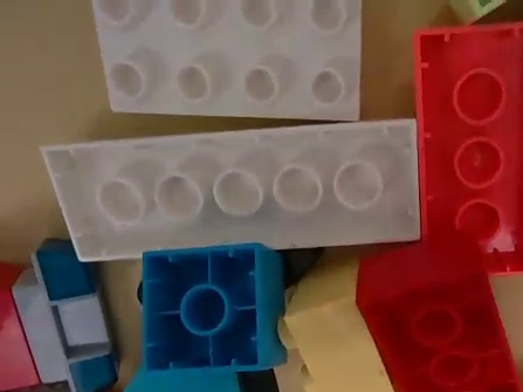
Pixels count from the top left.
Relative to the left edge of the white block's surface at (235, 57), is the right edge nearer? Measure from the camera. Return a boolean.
True

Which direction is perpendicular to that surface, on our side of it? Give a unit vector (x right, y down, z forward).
[-0.29, 0.13, -0.95]

